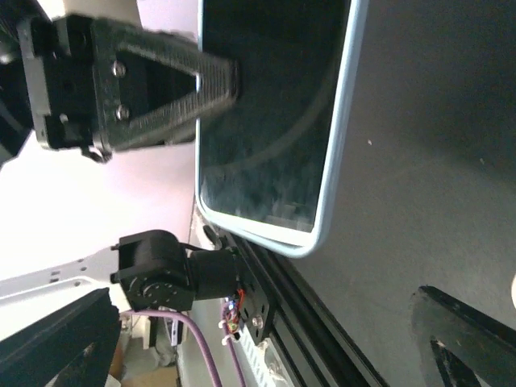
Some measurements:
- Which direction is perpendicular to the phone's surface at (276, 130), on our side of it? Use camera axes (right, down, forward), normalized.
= [-0.66, 0.11, -0.74]
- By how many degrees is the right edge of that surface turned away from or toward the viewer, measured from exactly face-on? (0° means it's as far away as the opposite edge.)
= 38 degrees toward
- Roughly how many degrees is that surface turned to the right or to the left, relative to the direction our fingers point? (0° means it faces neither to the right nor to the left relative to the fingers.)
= 42 degrees left
